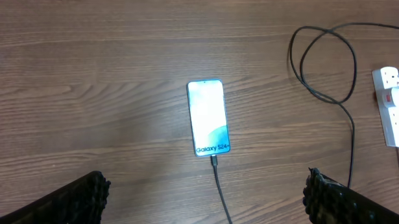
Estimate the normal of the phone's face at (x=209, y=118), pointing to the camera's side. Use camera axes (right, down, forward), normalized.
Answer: [0.16, -0.08, -0.98]
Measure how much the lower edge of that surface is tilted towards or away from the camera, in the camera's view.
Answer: towards by 3 degrees
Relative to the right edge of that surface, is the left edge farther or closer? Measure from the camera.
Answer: closer
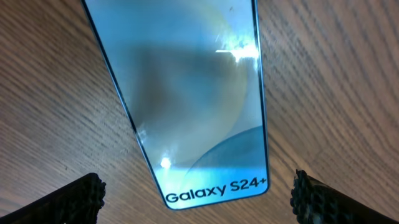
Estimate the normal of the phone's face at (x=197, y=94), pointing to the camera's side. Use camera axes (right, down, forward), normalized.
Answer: [0.06, 0.37, -0.93]
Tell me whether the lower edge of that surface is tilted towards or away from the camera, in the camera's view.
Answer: away
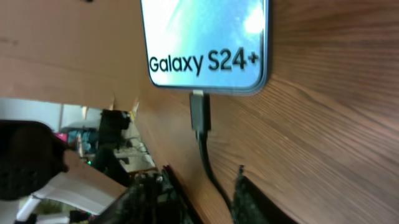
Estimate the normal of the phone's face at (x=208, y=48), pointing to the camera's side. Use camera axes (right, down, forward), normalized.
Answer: [-0.59, 0.18, -0.79]
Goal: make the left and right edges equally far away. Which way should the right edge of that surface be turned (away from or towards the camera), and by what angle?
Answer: turn it away from the camera by 34 degrees
